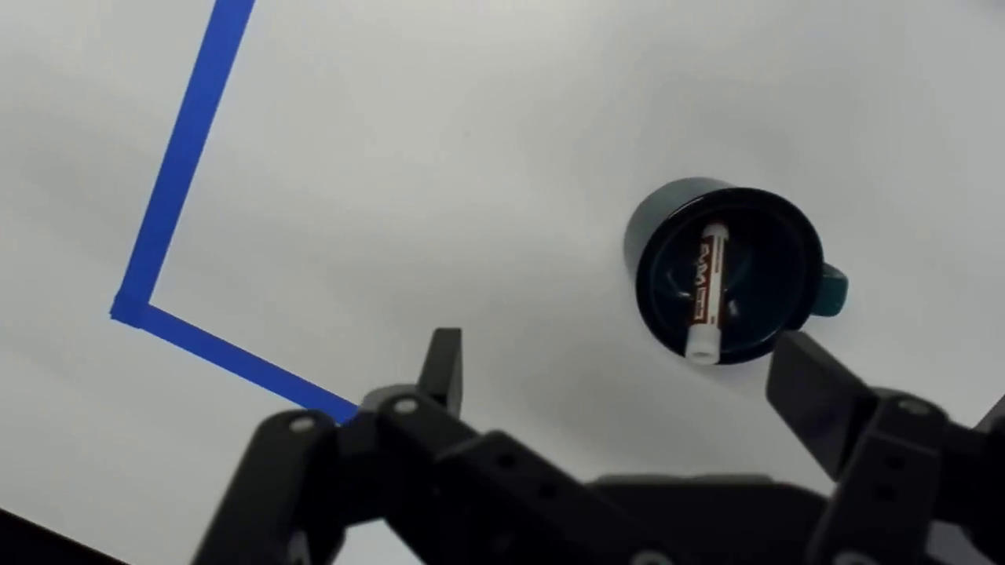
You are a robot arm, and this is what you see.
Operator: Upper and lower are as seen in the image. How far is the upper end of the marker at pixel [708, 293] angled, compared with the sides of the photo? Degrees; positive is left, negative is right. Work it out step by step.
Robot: Ends: upper [714, 222]; lower [702, 364]
Result: -5
